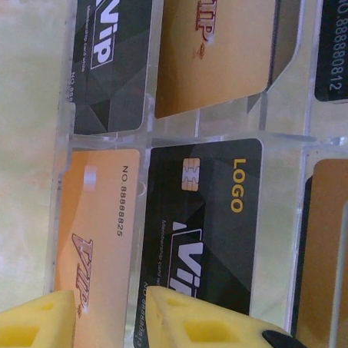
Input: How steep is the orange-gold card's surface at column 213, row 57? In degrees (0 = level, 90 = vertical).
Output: 74 degrees
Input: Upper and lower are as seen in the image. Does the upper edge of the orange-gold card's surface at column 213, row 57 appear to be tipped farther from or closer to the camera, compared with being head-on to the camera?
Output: Farther
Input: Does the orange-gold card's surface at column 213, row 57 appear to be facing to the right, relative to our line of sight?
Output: No
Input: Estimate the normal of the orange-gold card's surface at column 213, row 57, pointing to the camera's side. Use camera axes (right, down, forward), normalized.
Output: [-0.79, -0.08, -0.60]
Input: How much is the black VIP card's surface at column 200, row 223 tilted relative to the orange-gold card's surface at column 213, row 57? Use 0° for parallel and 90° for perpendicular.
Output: 15 degrees
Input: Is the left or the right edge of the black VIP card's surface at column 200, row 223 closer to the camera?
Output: Right
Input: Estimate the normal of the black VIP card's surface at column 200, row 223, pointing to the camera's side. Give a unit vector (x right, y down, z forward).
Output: [-0.61, -0.08, -0.79]
